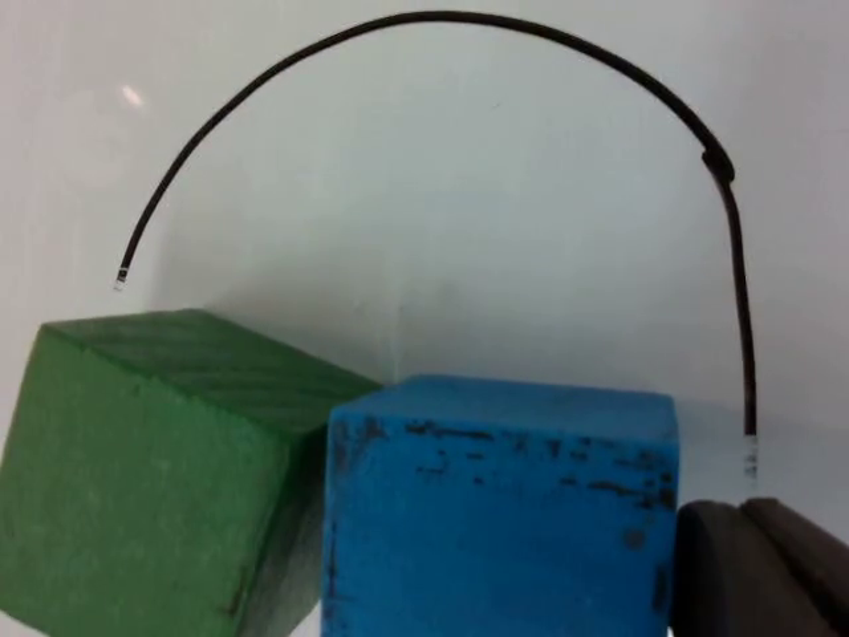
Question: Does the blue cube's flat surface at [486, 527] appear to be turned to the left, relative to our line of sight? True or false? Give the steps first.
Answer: Normal (right, down, forward): (-0.28, 0.01, -0.96)
Result: true

